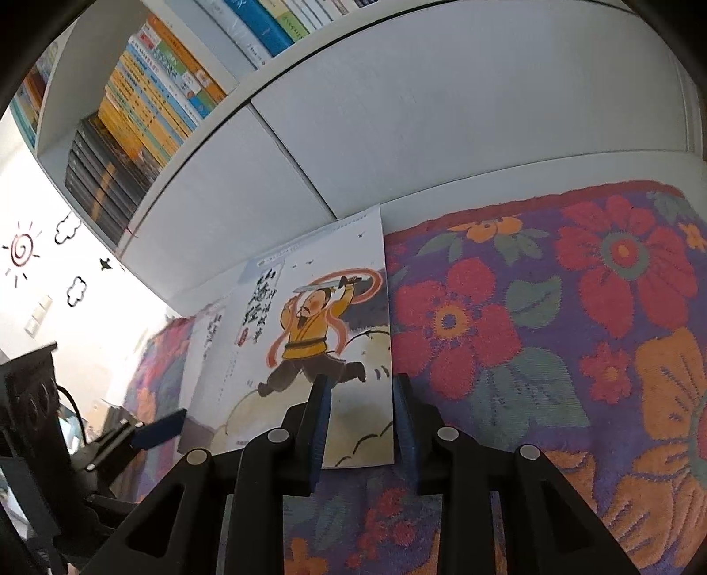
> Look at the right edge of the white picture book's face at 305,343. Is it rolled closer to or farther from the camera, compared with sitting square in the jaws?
Closer
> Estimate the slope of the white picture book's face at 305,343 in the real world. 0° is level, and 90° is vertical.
4°
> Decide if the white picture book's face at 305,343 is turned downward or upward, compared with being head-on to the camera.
Up
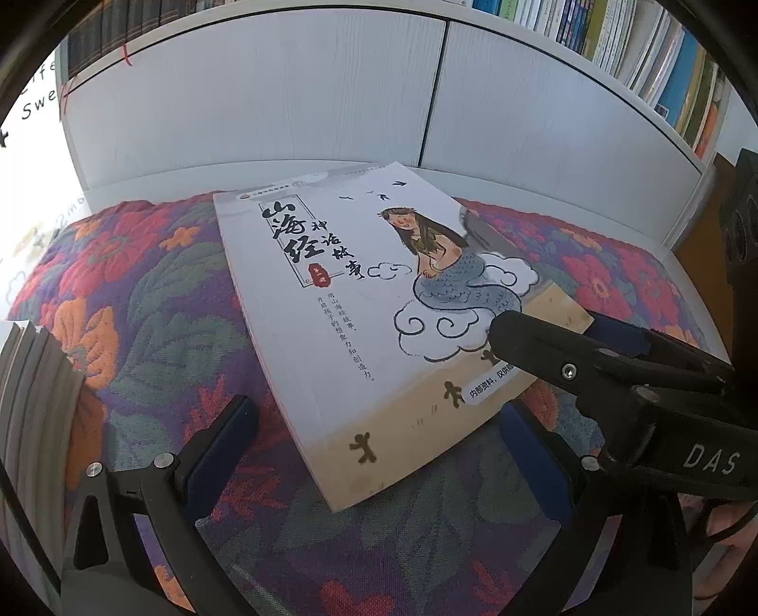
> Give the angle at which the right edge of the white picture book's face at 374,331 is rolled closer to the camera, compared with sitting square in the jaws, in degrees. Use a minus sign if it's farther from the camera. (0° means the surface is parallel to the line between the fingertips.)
-5
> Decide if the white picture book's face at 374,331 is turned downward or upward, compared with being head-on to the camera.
Up
